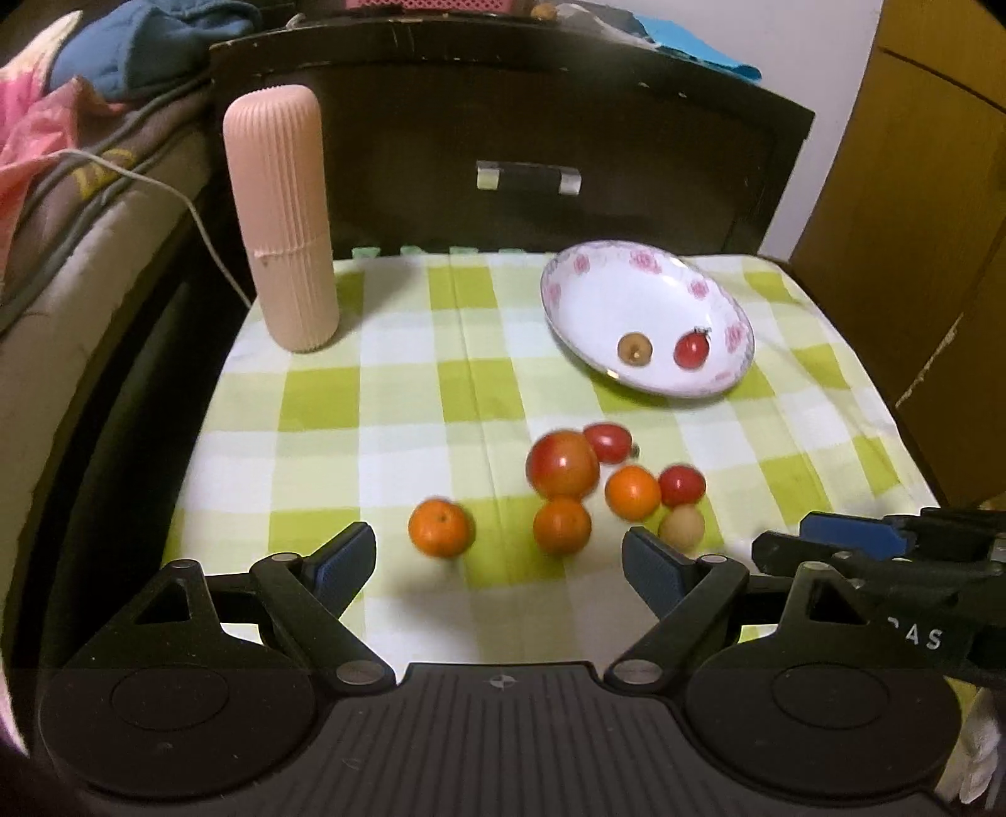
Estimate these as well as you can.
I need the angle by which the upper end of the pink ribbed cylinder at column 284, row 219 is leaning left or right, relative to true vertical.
right by 1°
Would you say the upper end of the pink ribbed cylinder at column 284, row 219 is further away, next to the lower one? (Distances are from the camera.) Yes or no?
no
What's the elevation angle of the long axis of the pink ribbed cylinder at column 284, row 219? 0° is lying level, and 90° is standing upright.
89°
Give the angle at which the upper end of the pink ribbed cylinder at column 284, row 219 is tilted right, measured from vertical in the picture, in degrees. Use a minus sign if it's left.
-8
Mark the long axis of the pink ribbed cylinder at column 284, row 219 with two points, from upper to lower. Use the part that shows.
column 271, row 87 and column 308, row 350
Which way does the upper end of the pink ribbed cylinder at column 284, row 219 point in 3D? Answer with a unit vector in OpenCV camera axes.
(0.14, -0.63, -0.77)
